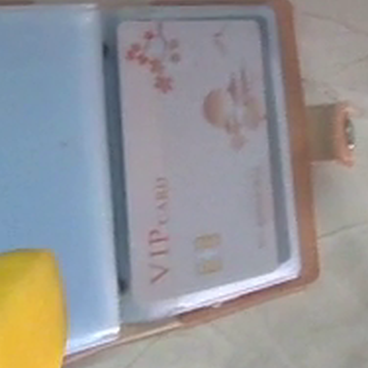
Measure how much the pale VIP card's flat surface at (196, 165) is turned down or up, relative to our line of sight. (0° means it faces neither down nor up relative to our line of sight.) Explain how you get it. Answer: Normal (right, down, forward): x=0.51, y=0.05, z=-0.86
Result: 2° down
